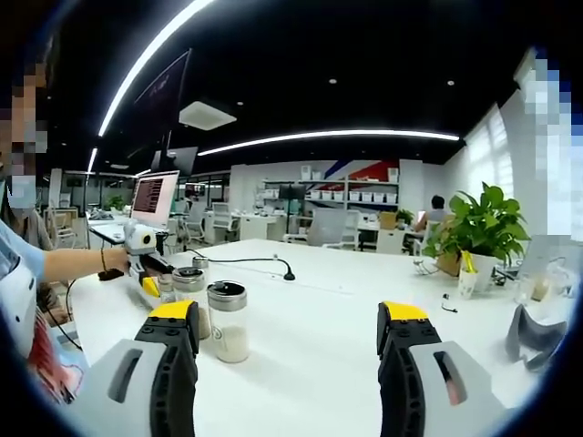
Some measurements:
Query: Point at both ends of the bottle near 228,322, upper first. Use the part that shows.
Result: 222,281 and 236,362
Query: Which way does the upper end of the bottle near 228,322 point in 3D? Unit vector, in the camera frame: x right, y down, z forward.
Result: x=0.00, y=-1.00, z=-0.05
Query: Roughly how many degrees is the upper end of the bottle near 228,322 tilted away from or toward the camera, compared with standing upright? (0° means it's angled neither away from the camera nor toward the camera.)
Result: away from the camera by 1°
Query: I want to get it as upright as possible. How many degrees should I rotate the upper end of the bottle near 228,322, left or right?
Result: turn it right by 3°
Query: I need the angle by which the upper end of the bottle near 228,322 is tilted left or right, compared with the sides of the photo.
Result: left by 9°
